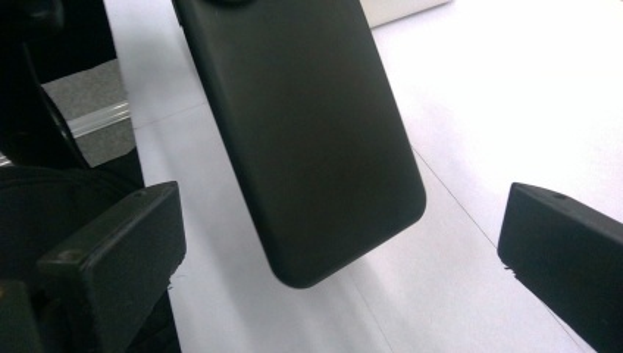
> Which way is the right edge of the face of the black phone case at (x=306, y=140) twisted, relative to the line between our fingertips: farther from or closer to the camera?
farther from the camera
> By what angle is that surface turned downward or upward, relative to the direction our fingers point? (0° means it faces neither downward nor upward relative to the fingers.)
22 degrees upward
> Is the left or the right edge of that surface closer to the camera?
the left edge
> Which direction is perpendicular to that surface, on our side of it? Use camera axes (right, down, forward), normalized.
[0.42, -0.07, -0.91]
